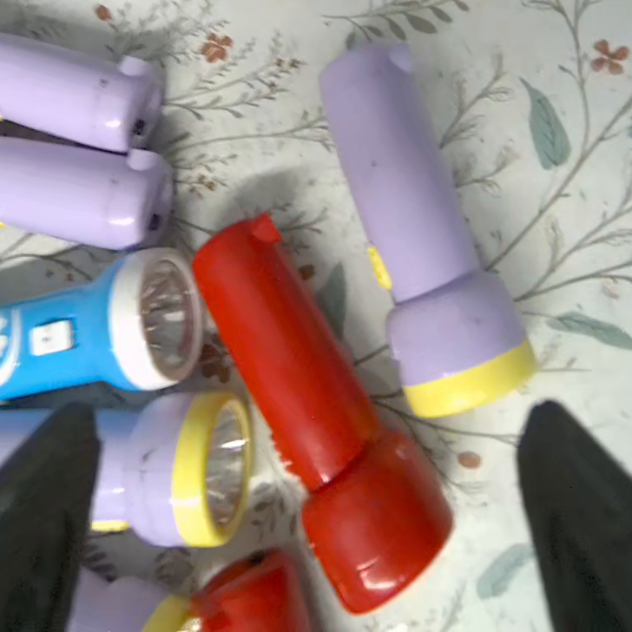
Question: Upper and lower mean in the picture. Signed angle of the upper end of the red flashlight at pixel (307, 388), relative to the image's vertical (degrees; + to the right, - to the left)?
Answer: -28

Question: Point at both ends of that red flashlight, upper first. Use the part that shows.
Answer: (223, 229) and (409, 584)

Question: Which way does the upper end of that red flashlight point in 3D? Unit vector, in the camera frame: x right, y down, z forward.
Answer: x=-0.53, y=-0.85, z=0.06

